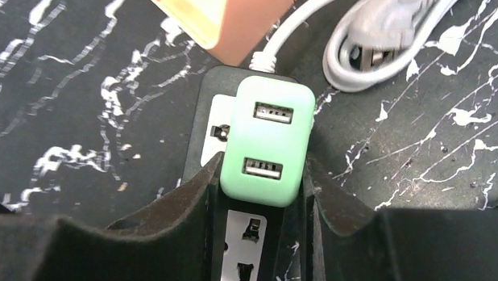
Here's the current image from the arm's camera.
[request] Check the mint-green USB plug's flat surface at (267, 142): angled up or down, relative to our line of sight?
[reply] Down.
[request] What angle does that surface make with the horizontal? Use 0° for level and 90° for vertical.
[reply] 20 degrees.
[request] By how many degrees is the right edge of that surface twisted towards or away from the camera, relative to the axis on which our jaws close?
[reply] 3 degrees towards.
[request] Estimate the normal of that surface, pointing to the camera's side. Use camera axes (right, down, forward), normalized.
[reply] [-0.13, 0.23, -0.96]
